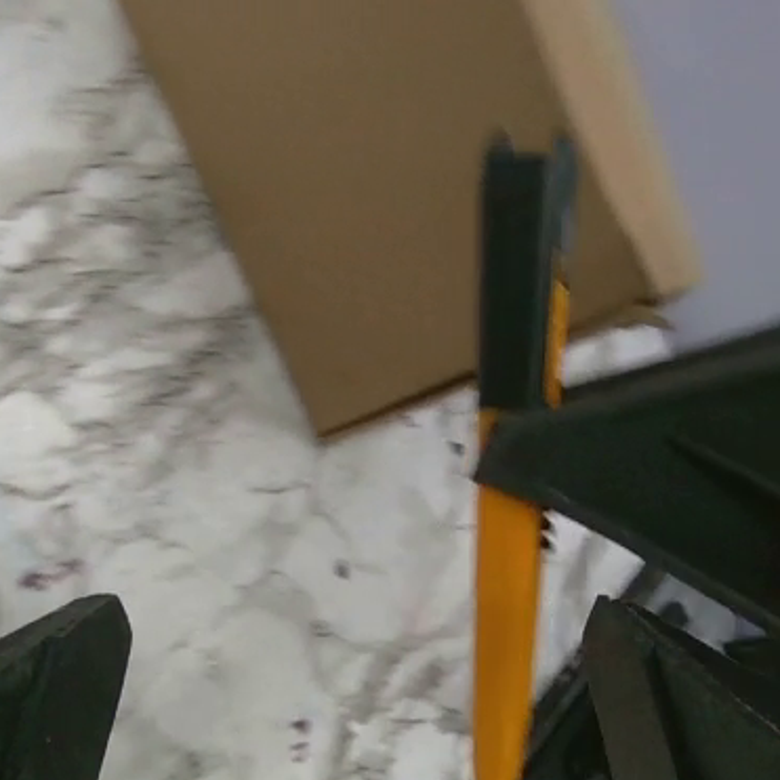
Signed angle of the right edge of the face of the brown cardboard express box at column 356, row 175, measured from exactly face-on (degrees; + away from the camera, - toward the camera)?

-38

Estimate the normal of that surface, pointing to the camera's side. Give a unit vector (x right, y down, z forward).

x=-0.58, y=0.28, z=-0.76

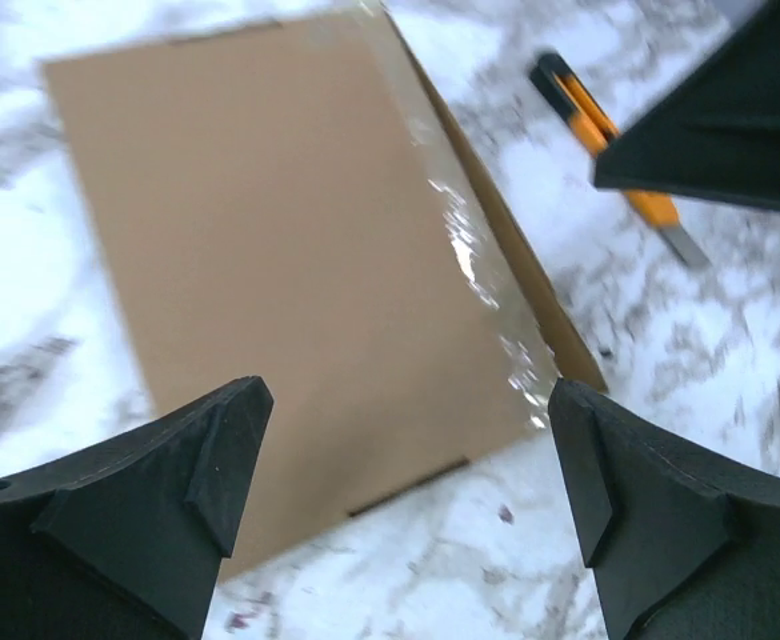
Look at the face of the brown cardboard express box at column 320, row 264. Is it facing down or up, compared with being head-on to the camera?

up

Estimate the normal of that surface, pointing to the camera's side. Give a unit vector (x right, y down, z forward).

x=0.13, y=-0.27, z=-0.95

